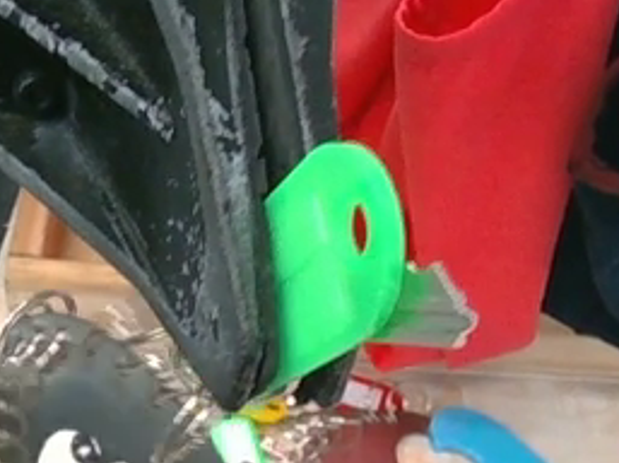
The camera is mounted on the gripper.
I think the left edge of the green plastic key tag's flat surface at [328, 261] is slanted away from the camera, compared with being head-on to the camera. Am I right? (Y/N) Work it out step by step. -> Normal (right, down, forward): (-0.87, 0.04, -0.50)
Result: Y
